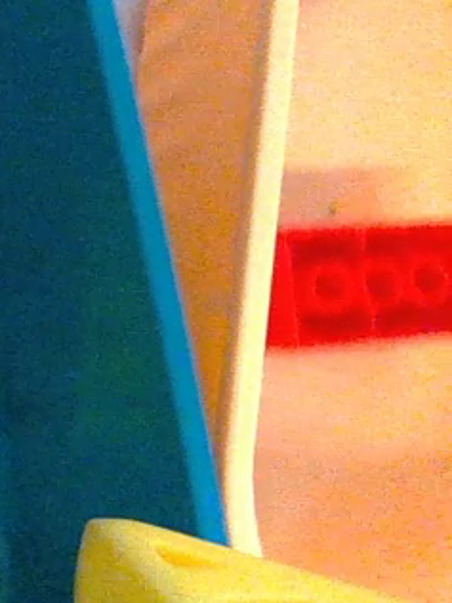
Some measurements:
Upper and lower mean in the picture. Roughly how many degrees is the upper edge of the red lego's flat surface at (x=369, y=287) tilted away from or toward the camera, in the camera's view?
toward by 2 degrees
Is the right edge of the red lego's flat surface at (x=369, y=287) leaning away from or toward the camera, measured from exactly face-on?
away
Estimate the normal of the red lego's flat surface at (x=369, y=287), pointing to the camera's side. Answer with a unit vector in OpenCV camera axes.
x=0.58, y=0.04, z=-0.81
